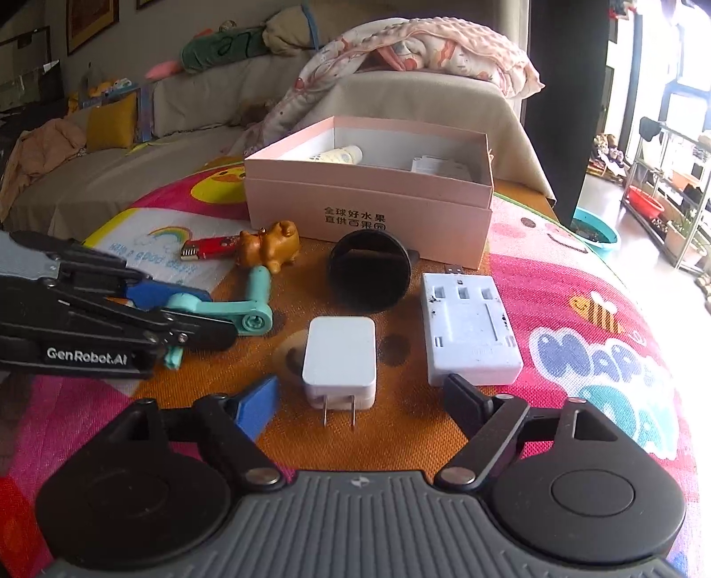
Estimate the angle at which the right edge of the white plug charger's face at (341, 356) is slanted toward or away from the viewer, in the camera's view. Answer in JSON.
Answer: {"direction": "away", "degrees": 2}
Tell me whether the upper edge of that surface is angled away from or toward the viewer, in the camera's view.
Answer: Away
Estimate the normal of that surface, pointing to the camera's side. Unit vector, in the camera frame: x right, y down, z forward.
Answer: [0.06, -0.77, -0.64]
